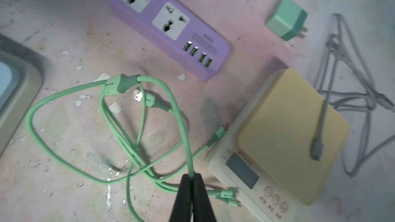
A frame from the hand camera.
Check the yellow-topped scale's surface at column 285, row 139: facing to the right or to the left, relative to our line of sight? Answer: Right.
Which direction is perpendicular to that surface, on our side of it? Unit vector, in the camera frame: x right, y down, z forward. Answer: x=0.21, y=-0.03, z=-0.98
